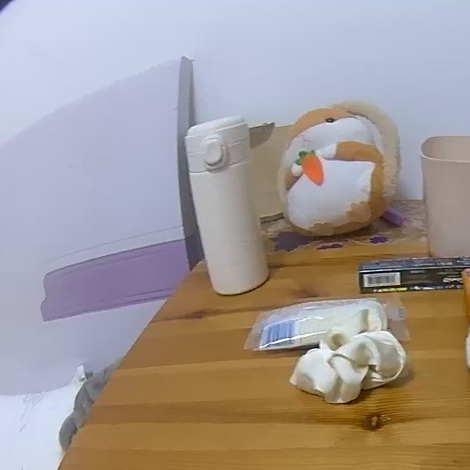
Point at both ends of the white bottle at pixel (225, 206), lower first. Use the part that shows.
(239, 293) and (216, 119)
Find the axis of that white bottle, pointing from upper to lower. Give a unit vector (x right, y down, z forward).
x=0.18, y=0.92, z=0.35
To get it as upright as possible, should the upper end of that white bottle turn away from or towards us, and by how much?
Turn it away from us by 3°.
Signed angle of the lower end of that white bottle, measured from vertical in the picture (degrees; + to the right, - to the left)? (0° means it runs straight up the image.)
8
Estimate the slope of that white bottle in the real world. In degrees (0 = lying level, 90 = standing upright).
86°.
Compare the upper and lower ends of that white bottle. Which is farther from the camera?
Lower.
